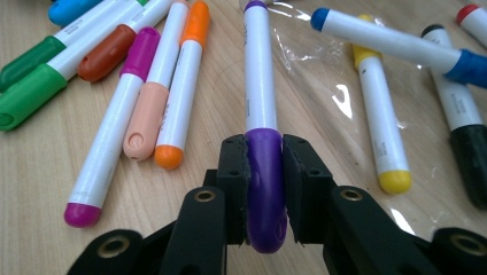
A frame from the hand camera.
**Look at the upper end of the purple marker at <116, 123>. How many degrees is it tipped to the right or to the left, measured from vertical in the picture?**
20 degrees right

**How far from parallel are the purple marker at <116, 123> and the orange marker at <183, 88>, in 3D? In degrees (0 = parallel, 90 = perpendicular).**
2 degrees

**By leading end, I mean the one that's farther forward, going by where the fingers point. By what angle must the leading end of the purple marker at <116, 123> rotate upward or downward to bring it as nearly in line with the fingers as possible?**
Turn it 46 degrees down

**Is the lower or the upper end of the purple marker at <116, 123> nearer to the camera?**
Lower

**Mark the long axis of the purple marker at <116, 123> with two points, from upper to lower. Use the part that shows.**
<151, 27> and <79, 227>

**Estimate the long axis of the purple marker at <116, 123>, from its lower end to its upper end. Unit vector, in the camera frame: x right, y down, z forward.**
[0.09, -0.89, 0.44]

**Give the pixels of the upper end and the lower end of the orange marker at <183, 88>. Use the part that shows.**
<203, 1> and <164, 168>

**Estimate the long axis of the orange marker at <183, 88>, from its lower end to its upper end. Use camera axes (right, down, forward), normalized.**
[0.07, -0.88, 0.46]

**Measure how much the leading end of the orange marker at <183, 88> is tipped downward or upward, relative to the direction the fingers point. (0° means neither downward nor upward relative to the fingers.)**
44 degrees up

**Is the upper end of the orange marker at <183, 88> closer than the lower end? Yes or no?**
No

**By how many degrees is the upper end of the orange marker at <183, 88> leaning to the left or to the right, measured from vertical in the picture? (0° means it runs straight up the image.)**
13 degrees right

